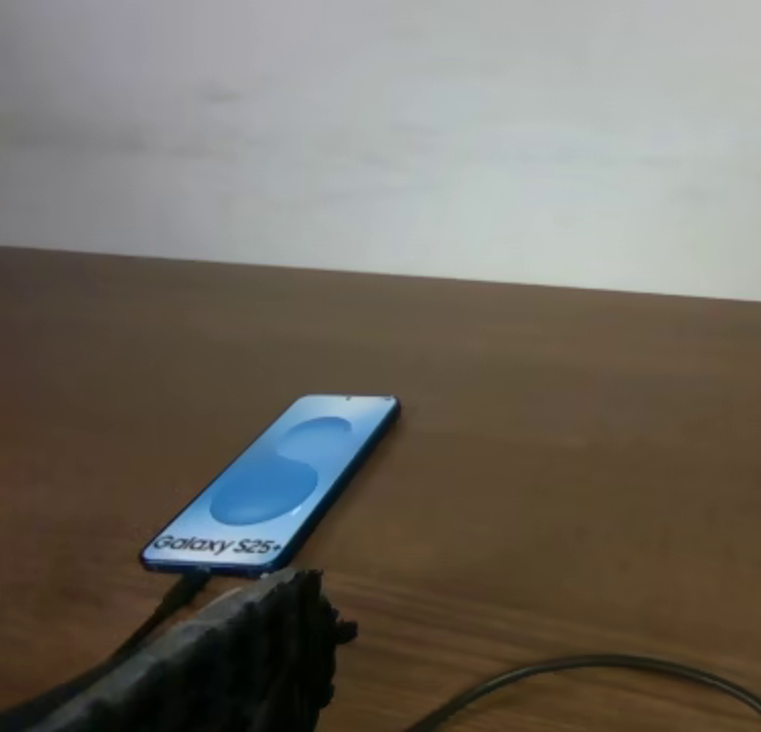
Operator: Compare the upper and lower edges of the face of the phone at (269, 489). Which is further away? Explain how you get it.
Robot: Normal (right, down, forward): [-0.20, -0.87, -0.44]
Result: the upper edge
